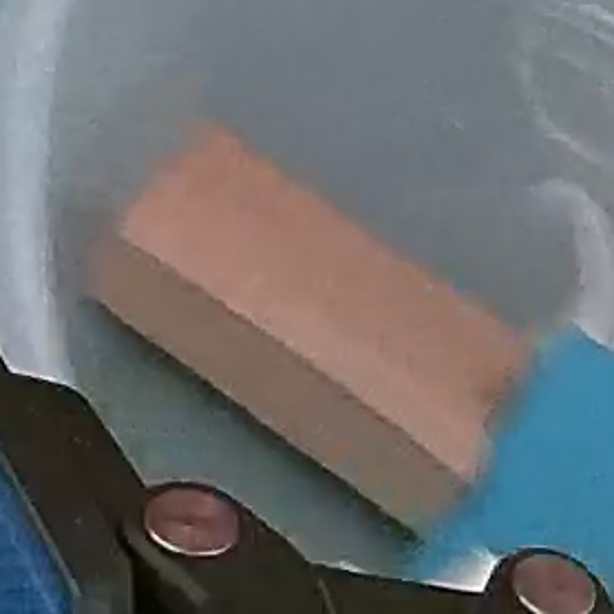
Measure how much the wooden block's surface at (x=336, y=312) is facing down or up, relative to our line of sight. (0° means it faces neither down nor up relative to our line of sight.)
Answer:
up by 34°
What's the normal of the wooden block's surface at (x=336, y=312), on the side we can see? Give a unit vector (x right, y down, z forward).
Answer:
x=0.36, y=-0.52, z=-0.77
